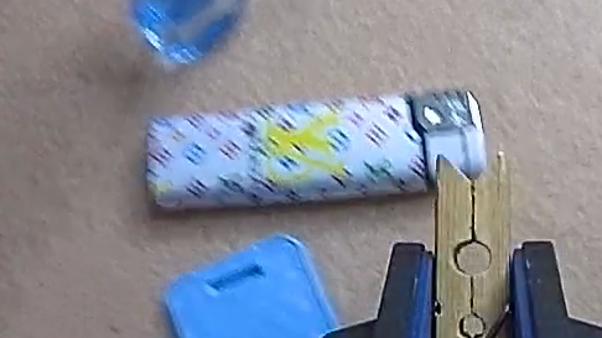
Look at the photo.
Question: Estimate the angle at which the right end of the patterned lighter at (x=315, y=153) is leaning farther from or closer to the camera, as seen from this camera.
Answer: Closer to the camera by 10 deg.

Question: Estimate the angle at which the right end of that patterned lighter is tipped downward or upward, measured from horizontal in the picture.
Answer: Upward by 6 deg.

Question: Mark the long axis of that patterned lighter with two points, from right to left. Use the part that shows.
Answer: (x=484, y=136) and (x=146, y=169)

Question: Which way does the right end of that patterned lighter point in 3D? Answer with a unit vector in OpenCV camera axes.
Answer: [0.98, -0.10, -0.18]

